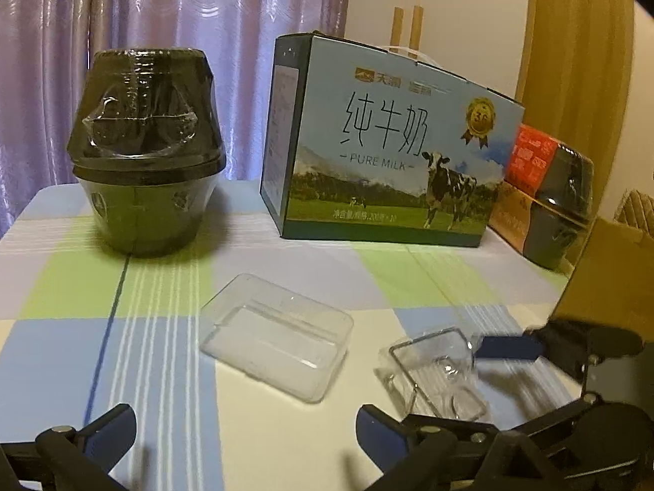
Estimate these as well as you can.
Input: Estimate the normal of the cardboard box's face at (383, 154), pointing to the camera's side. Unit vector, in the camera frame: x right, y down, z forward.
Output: (0.33, 0.47, -0.82)
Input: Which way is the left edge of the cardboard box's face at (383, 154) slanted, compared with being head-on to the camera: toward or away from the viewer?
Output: toward
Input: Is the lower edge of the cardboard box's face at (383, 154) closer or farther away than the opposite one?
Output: farther away
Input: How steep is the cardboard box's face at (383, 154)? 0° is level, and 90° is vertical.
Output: 88 deg
